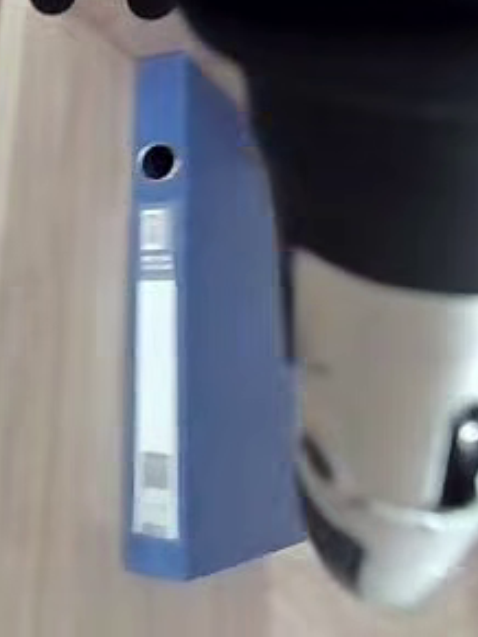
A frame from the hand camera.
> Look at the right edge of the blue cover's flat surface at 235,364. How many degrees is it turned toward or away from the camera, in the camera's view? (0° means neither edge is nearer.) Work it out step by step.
Normal (right, down, forward): x=0.91, y=0.01, z=-0.41
Result: 66° away from the camera
